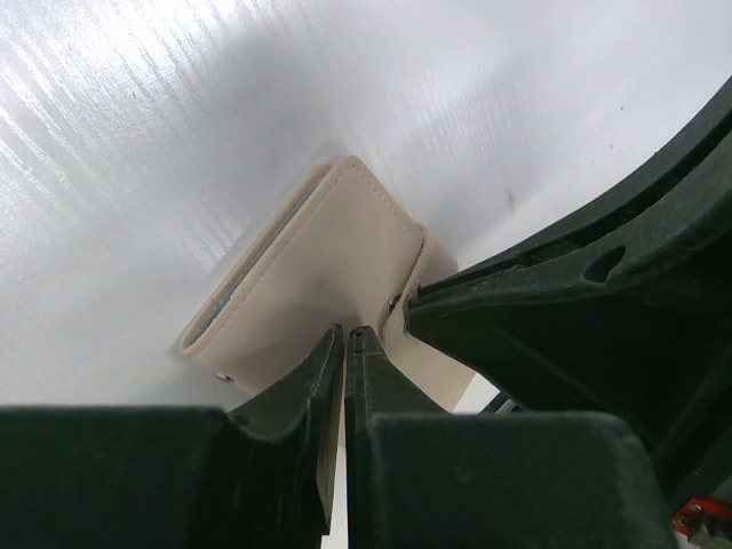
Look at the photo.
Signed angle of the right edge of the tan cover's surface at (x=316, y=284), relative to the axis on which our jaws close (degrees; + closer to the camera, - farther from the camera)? -32
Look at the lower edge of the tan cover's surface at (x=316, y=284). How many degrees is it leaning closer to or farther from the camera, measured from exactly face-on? Farther by 12 degrees
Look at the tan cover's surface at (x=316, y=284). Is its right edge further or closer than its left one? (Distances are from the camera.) Further
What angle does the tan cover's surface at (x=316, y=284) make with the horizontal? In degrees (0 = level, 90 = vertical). 2 degrees
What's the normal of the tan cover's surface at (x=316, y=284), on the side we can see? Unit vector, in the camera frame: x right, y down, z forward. (0.52, 0.17, -0.84)
